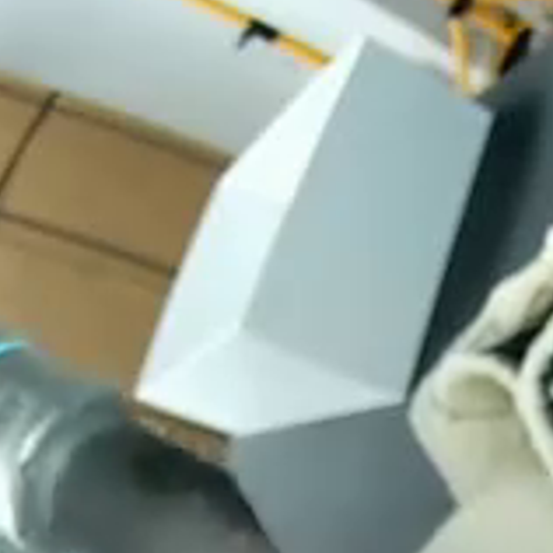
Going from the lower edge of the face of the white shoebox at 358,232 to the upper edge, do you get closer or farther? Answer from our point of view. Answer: farther
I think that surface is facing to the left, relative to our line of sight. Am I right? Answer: no
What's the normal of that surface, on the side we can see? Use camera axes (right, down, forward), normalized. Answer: [0.37, -0.24, -0.90]
